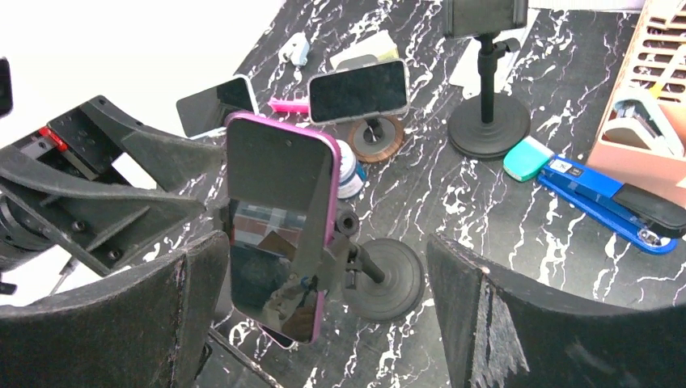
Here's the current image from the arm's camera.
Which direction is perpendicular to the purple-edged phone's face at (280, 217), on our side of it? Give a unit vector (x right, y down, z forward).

(-0.41, 0.34, -0.84)

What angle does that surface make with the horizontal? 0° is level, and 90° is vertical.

45°

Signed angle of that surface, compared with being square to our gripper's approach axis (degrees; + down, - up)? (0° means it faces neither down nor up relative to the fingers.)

-27

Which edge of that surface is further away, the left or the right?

left

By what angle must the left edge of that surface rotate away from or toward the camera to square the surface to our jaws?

turn it 25° toward the camera

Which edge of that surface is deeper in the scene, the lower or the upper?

lower

